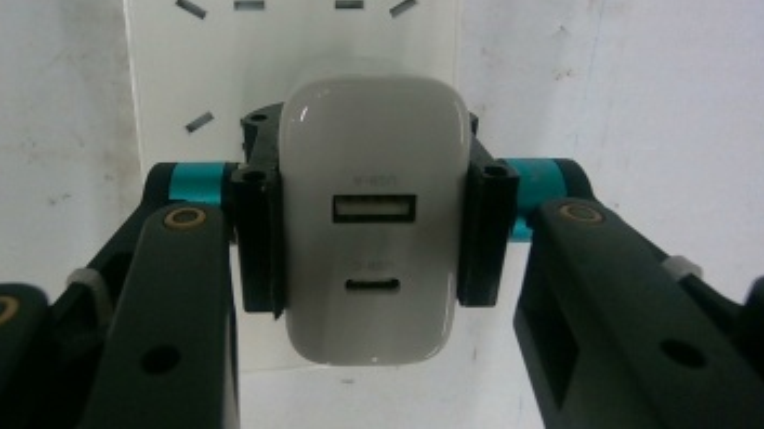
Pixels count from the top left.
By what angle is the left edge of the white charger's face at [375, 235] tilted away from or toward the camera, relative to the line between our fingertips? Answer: 1° toward
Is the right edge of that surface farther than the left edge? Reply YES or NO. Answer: YES
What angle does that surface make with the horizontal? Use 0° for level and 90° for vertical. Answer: 7°
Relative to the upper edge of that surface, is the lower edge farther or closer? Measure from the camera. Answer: farther
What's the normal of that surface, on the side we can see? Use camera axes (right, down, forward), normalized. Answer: [0.14, 0.36, -0.92]
